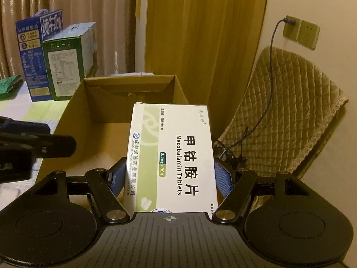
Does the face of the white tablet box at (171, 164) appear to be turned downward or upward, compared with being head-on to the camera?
Up
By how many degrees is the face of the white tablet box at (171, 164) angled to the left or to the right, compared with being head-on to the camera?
4° right
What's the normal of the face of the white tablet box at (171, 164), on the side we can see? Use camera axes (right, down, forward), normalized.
x=0.09, y=-0.50, z=-0.86
